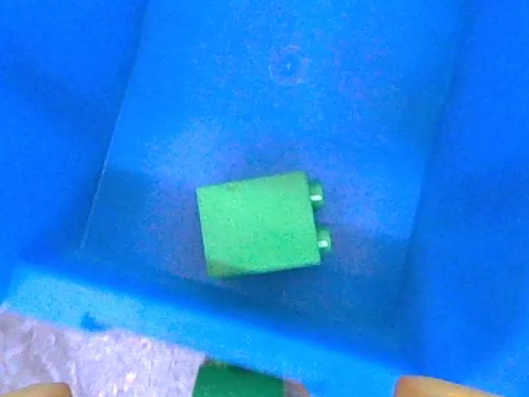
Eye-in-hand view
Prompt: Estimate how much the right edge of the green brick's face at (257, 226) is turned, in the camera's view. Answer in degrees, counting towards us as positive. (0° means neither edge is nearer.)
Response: 1

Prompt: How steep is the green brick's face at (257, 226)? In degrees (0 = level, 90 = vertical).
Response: 1°

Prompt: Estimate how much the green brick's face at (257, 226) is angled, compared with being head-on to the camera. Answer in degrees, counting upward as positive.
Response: 4

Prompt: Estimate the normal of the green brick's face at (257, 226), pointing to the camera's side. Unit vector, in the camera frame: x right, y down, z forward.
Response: x=-0.01, y=-0.11, z=-0.99

